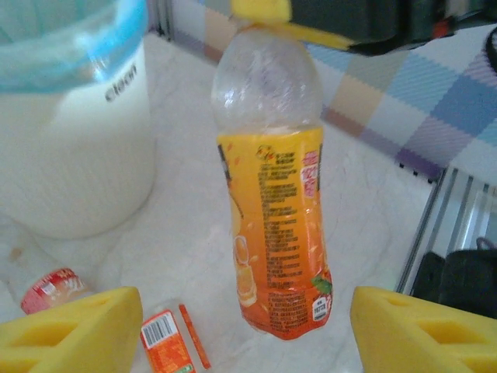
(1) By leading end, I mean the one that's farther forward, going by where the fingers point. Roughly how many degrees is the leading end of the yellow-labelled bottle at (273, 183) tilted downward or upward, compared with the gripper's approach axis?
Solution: 74° up
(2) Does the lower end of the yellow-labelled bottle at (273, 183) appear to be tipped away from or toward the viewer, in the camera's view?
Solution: Away
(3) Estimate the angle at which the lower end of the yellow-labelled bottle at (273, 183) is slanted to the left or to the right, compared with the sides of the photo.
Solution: 5° right
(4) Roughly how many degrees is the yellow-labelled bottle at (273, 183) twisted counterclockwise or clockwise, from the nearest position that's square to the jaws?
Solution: 5° CCW
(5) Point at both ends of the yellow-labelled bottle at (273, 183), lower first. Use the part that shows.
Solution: (285, 339) and (260, 25)
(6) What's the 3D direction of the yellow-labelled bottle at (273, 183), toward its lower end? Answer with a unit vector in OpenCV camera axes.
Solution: [0.09, 0.98, 0.17]
